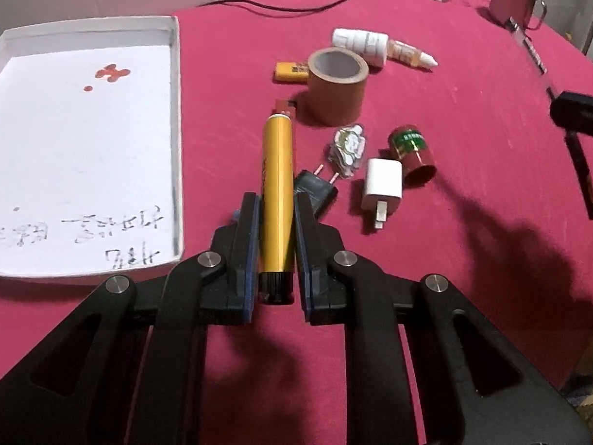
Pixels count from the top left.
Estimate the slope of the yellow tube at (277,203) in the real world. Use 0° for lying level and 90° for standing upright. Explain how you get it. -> Ends: upper (278,102); lower (276,304)
Axis, lower to upper (right, down, forward): [-0.02, -0.95, 0.32]
Up: [0.01, -0.43, -0.90]
Result: 6 degrees.
